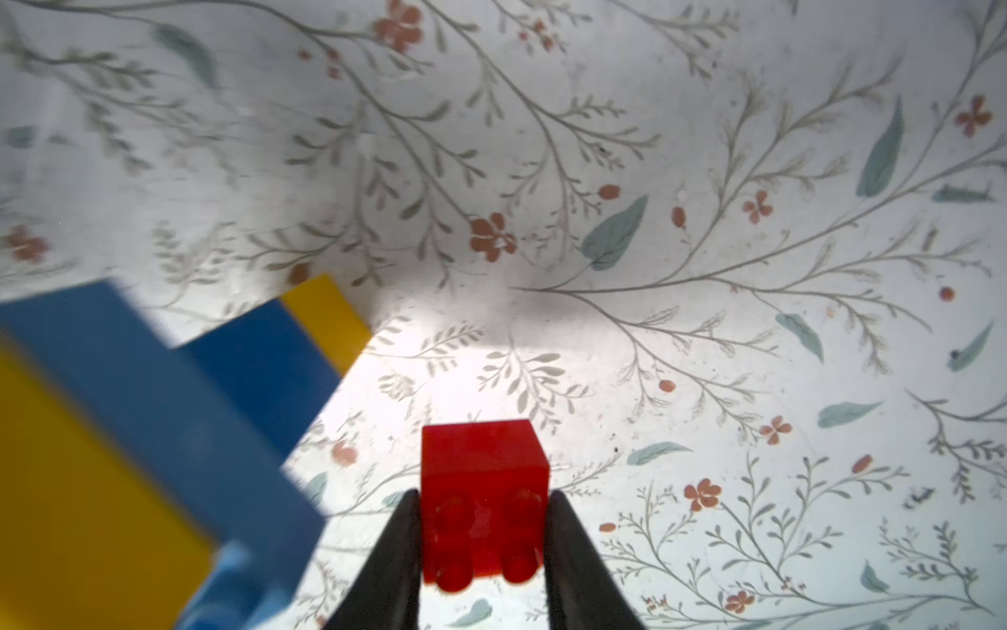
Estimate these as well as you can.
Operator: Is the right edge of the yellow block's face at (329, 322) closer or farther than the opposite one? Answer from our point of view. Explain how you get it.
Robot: Normal (right, down, forward): (0.85, -0.44, -0.30)
Result: farther
